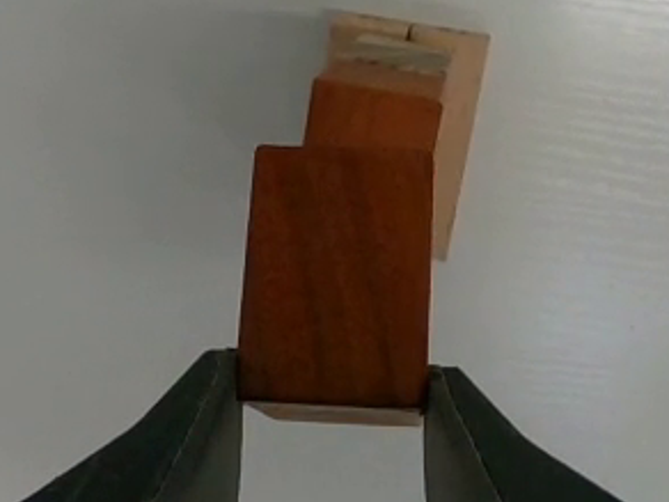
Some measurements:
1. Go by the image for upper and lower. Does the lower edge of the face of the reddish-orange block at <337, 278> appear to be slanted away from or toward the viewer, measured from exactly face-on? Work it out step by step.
Normal (right, down, forward): [-0.04, -0.22, -0.98]
Result: toward
